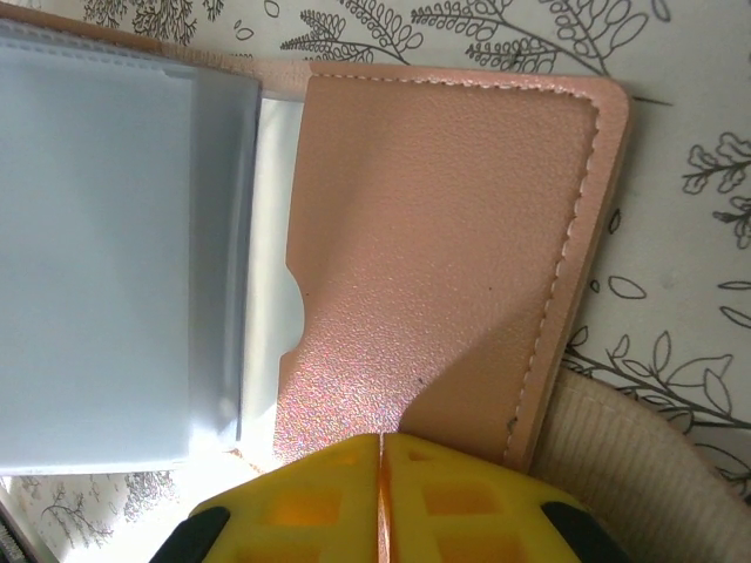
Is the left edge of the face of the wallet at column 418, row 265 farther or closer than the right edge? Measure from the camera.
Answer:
farther
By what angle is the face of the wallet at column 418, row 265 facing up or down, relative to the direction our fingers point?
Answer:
up by 17 degrees
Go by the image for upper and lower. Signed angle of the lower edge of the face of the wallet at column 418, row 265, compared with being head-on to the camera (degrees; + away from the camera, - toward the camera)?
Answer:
6
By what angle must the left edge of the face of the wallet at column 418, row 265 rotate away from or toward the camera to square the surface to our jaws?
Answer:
turn it toward the camera by 37 degrees
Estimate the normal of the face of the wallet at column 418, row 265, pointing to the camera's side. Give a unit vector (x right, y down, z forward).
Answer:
[-0.61, 0.12, -0.78]
